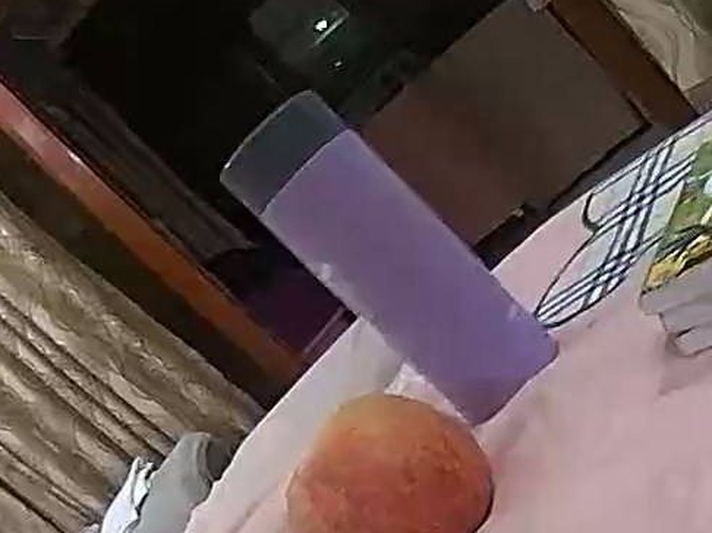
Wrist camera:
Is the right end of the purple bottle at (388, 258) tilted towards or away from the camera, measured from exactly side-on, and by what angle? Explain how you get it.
Ends: right (521, 390); left (256, 128)
Axis, left to right (right, down, forward): (0.72, 0.70, 0.00)
Result: 1° away
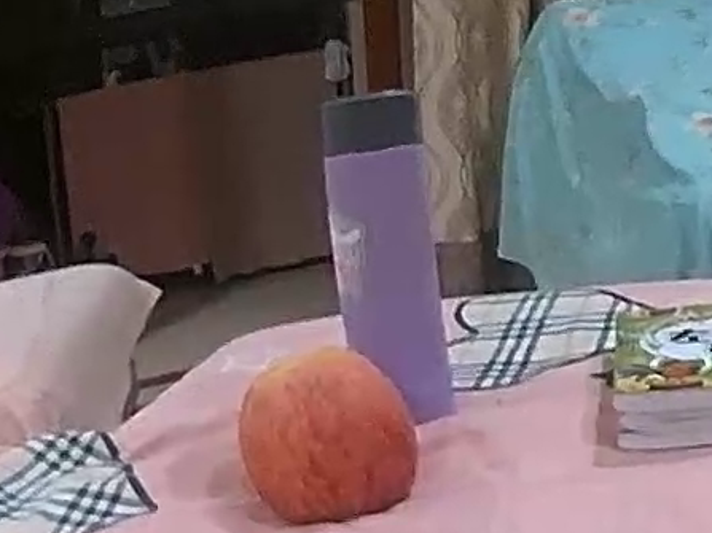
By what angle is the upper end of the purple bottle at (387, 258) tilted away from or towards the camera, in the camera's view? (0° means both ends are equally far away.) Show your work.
Ends: upper (361, 92); lower (423, 423)
Axis, lower to upper (right, down, forward): (-0.21, -0.97, -0.13)
Result: 8° towards
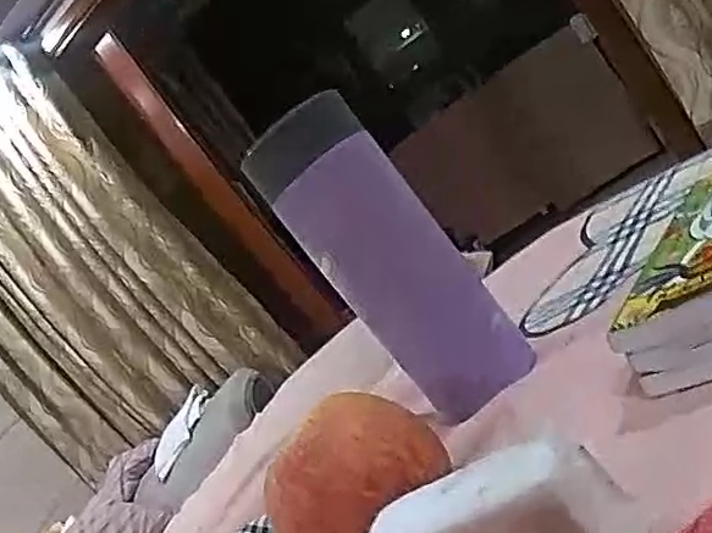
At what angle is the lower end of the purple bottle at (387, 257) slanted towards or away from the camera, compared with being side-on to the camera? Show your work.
Ends: lower (498, 397); upper (282, 117)
Axis, upper to lower (right, down, forward): (0.63, 0.77, 0.01)
Result: 1° away
